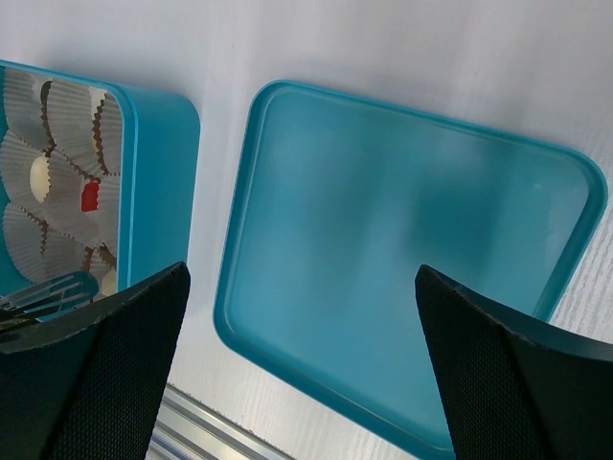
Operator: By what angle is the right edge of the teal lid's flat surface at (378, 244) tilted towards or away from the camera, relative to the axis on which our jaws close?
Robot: towards by 26 deg
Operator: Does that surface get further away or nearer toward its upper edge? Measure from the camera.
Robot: nearer
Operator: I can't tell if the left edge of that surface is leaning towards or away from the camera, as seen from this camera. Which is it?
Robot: away
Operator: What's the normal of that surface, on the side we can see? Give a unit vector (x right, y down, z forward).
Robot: (-0.44, 0.19, -0.88)
